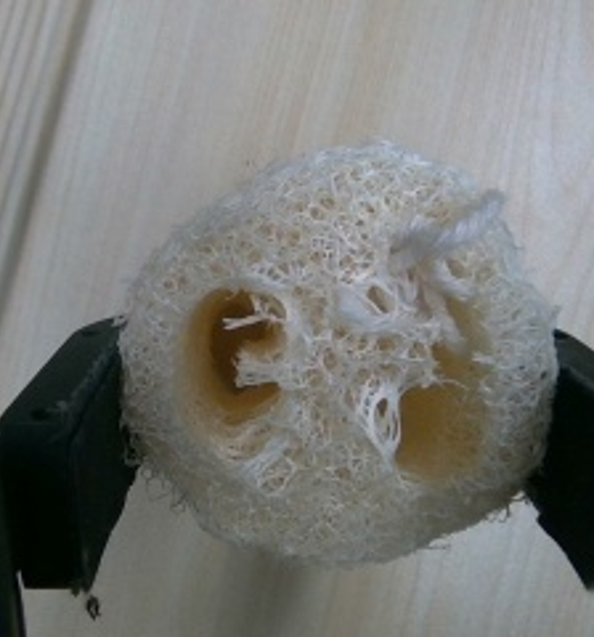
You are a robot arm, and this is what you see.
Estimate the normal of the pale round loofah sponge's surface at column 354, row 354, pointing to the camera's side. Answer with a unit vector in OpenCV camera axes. x=0.00, y=0.04, z=-1.00
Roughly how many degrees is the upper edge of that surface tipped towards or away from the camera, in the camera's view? 6° towards
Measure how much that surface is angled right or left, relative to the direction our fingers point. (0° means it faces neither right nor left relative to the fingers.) 3° left
